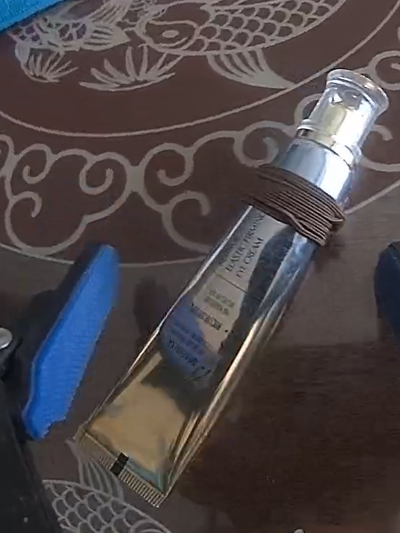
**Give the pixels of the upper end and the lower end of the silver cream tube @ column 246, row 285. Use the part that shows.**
column 366, row 75 and column 115, row 482

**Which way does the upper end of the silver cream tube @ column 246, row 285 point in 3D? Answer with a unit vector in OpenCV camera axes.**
x=0.53, y=-0.85, z=-0.04

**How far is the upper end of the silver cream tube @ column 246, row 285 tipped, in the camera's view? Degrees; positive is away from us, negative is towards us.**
-2

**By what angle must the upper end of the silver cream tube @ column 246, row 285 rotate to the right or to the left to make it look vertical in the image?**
Turn it to the left by 32 deg.

